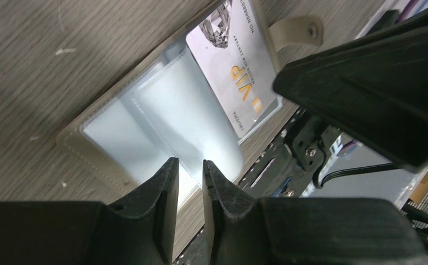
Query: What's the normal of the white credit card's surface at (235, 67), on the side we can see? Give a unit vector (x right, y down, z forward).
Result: (0.64, 0.25, -0.73)
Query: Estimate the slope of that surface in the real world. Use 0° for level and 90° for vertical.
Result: 5°
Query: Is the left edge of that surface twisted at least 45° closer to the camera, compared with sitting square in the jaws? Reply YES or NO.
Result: NO
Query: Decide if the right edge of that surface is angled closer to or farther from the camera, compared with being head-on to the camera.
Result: Farther from the camera
